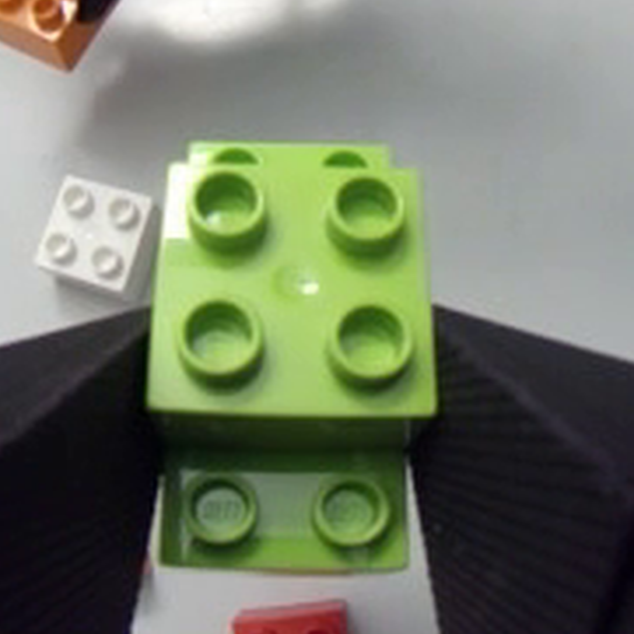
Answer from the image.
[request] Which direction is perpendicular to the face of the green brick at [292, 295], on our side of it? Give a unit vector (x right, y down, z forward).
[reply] (0.03, -0.32, -0.95)
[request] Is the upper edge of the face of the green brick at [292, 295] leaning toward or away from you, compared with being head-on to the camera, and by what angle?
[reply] 20° away
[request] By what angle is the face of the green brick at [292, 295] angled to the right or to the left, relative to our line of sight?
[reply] 0°
